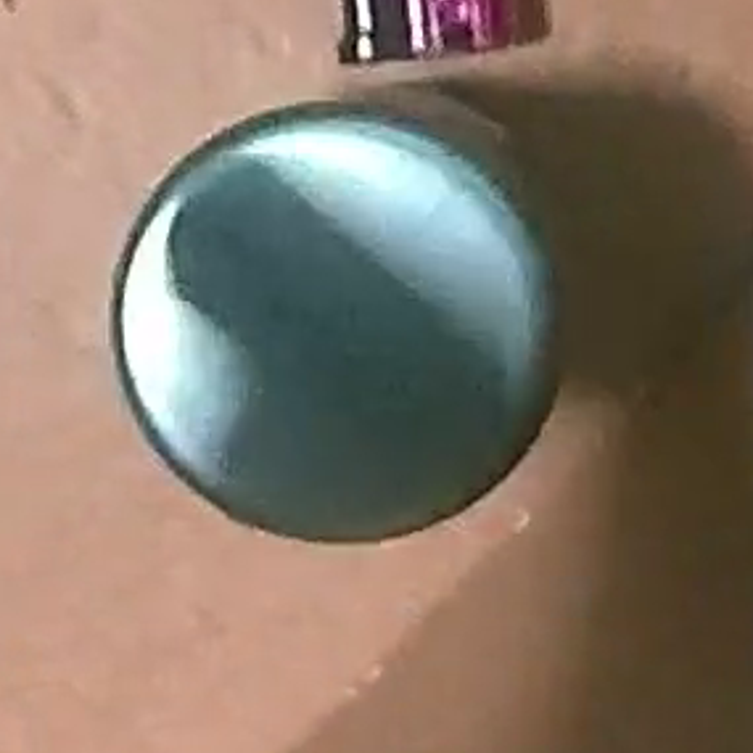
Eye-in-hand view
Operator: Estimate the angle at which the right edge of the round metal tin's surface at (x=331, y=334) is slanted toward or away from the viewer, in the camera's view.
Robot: 7 degrees toward the viewer.
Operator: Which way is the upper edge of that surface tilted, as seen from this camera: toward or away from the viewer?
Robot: Toward the viewer.
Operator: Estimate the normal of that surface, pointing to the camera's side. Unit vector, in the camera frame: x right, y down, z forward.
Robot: (-0.09, 0.21, -0.97)
